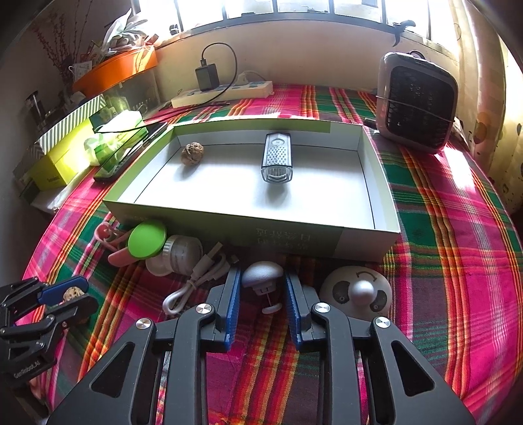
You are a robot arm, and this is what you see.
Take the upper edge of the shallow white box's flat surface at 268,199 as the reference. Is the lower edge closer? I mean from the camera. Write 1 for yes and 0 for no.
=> 1
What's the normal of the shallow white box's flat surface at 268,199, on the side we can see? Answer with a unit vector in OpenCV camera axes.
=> (-0.11, -0.64, -0.76)
